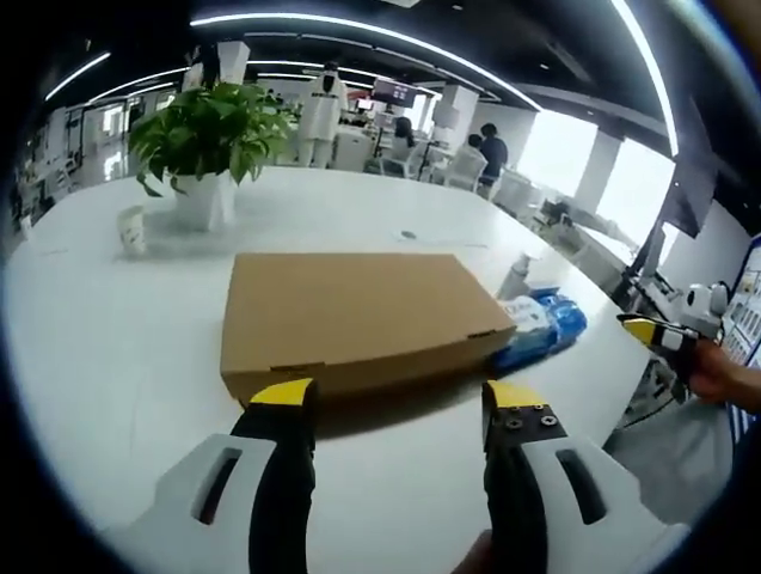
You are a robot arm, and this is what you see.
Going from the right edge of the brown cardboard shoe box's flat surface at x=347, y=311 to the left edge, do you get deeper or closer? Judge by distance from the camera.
Closer.
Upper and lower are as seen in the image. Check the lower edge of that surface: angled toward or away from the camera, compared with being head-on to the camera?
Toward the camera.
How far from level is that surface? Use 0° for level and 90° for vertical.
1°.
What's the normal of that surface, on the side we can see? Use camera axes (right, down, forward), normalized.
x=0.20, y=-0.78, z=-0.60
